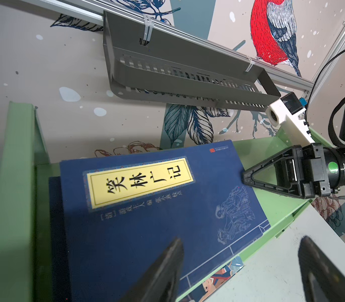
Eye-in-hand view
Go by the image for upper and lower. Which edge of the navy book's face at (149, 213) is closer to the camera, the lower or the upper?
lower
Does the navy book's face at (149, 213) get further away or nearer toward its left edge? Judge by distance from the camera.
nearer
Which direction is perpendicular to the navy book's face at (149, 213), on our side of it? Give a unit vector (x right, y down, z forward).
(0.25, -0.53, -0.81)
